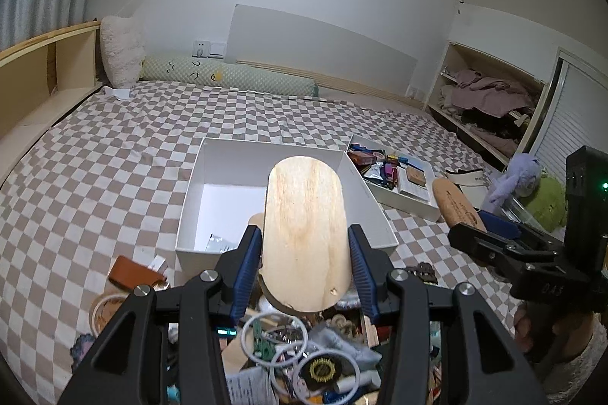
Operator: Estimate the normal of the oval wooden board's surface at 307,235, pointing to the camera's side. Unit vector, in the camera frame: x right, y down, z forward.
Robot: (0.18, -0.50, -0.85)
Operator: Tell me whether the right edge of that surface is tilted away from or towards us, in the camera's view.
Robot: away from us
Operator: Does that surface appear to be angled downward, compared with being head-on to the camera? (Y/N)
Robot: N
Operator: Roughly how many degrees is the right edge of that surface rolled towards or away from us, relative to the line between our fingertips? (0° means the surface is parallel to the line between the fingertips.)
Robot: away from us by 9°
